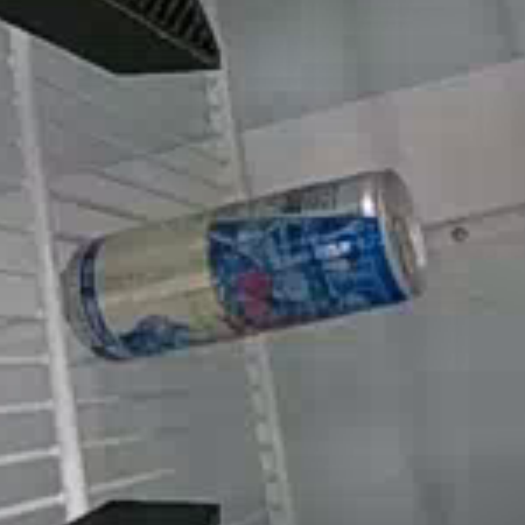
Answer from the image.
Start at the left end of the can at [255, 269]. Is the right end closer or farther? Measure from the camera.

Closer.

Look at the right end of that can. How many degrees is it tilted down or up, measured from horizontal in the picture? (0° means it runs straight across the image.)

Up by 14 degrees.

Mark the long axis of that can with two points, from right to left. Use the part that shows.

[421, 229] and [66, 314]

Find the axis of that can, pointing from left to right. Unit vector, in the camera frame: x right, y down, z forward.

(0.88, -0.22, -0.43)

